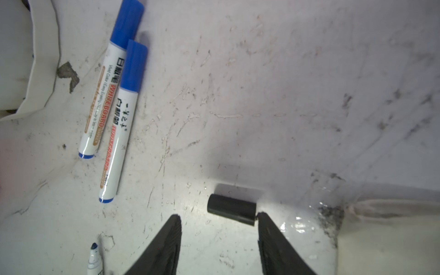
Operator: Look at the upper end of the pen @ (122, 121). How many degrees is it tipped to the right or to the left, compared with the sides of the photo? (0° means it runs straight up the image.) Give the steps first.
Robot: Ends: upper (139, 43); lower (105, 202)
Result: Right by 12°.
